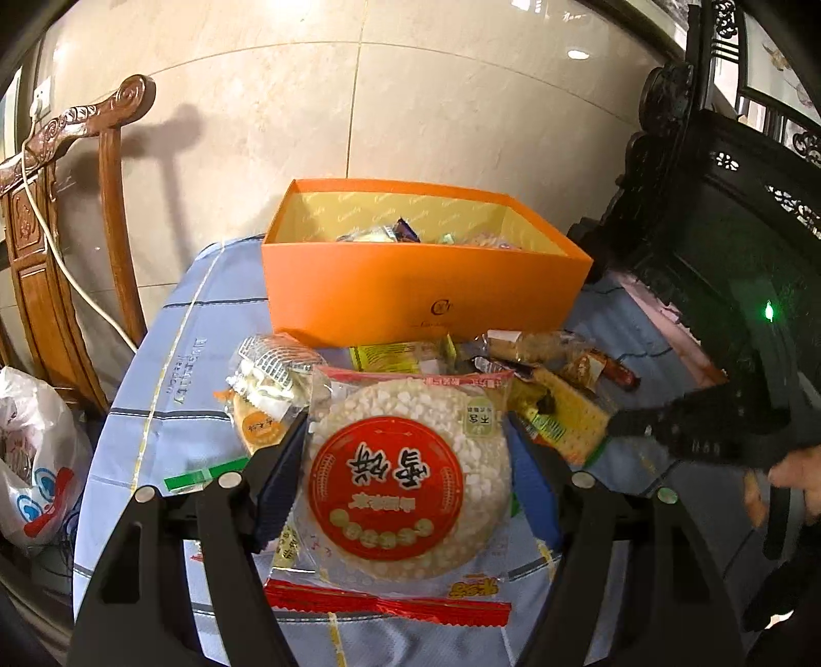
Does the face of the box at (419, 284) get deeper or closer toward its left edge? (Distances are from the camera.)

closer

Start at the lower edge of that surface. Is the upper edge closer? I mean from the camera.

yes

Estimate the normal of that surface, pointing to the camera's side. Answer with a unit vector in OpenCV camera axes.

(0.20, 0.67, -0.71)

